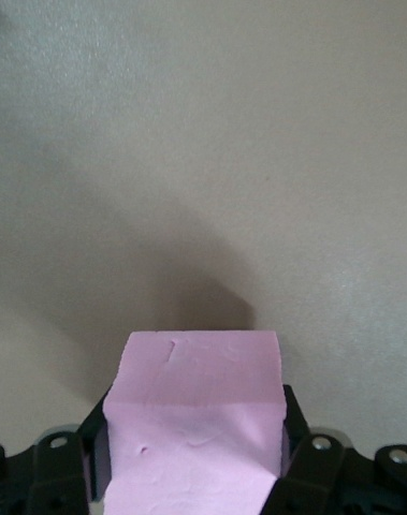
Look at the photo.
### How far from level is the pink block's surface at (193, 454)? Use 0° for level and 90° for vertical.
2°

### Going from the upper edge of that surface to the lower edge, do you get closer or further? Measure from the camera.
further

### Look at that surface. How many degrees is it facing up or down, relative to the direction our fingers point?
down by 6°

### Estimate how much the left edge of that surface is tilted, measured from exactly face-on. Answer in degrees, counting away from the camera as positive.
5

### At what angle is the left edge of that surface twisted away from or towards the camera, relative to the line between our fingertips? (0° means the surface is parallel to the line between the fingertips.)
0°

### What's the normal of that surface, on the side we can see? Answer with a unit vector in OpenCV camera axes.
(-0.06, 0.18, -0.98)

